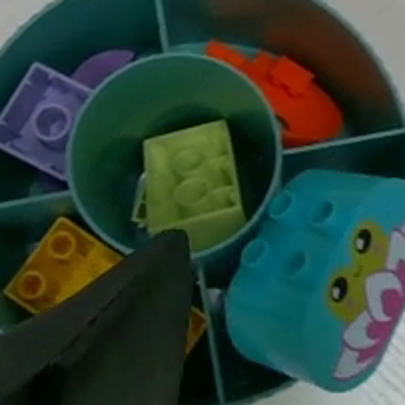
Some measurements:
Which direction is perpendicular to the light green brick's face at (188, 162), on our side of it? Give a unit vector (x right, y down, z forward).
(-0.34, -0.37, -0.87)
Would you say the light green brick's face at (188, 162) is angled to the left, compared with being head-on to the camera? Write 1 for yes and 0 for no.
1
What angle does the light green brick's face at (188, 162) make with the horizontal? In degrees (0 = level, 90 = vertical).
18°
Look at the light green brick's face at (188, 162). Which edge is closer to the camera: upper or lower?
lower
